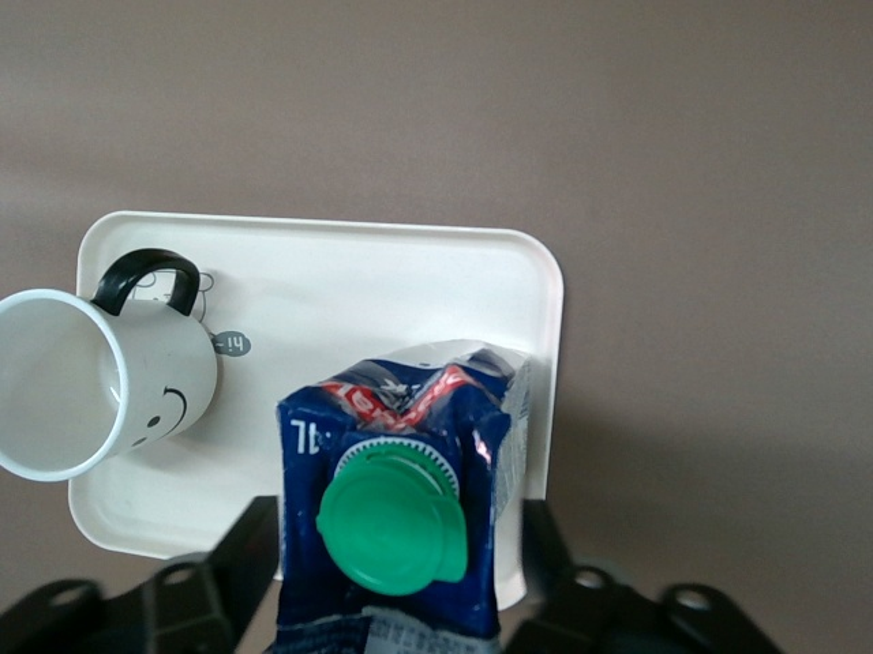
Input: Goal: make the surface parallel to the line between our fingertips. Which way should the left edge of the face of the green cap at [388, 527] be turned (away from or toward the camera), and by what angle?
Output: Turn it 17 deg toward the camera
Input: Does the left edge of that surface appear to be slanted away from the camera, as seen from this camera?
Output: Yep
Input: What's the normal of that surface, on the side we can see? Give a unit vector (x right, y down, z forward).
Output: [-0.29, 0.05, -0.95]
